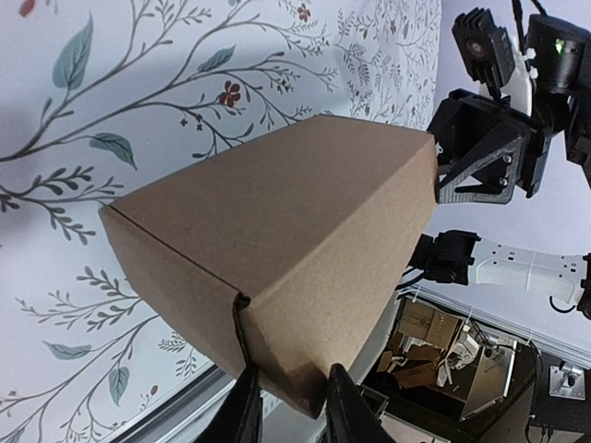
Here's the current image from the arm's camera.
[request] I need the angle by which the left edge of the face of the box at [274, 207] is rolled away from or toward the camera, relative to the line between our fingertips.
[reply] 3° away
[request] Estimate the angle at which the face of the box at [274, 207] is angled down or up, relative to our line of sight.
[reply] 61° up
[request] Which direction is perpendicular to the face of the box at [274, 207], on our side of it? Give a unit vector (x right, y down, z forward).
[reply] x=-0.05, y=-0.85, z=-0.53
